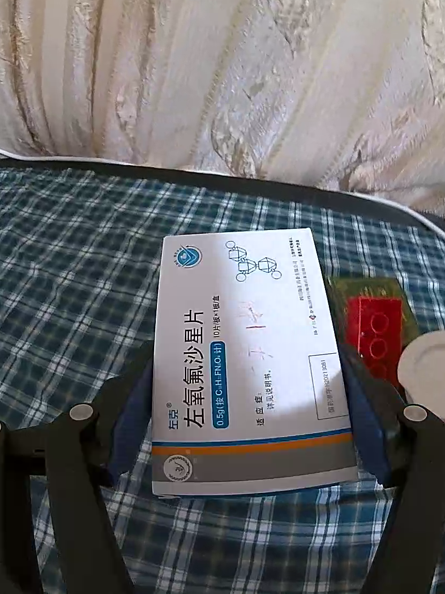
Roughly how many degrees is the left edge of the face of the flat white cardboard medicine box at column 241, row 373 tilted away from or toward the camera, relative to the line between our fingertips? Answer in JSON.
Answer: {"direction": "away", "degrees": 1}
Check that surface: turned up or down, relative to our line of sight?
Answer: Up.
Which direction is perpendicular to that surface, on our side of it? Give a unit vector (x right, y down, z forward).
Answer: [-0.07, -0.51, -0.86]
